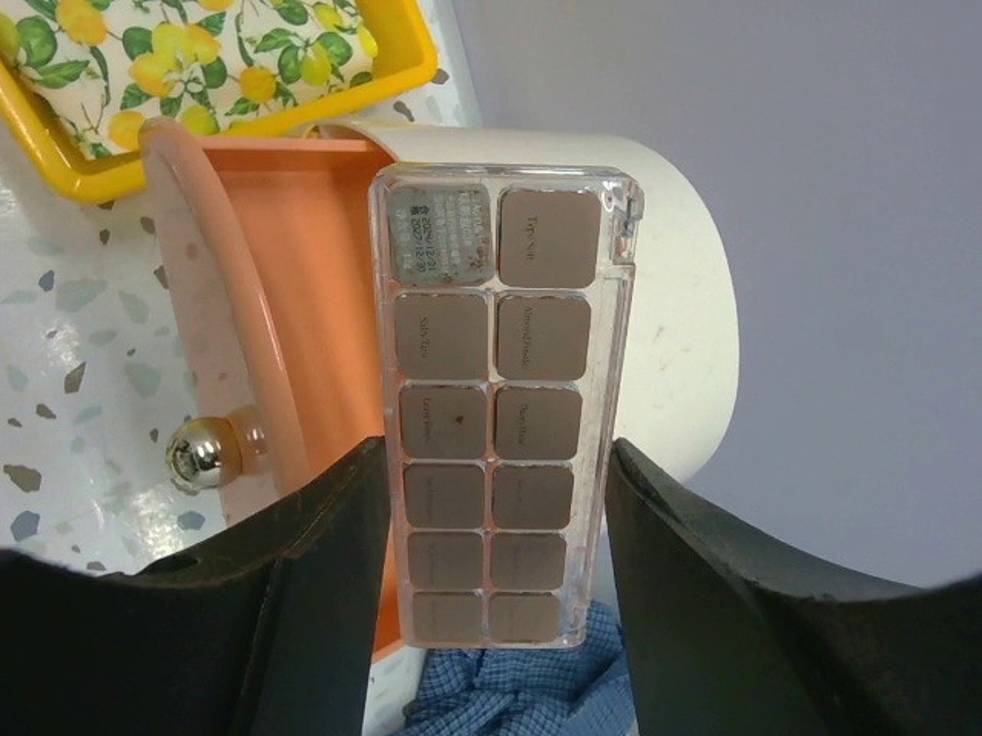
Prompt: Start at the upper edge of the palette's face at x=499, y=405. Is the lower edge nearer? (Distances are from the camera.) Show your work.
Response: Normal (right, down, forward): (-0.01, 0.46, -0.89)
Result: no

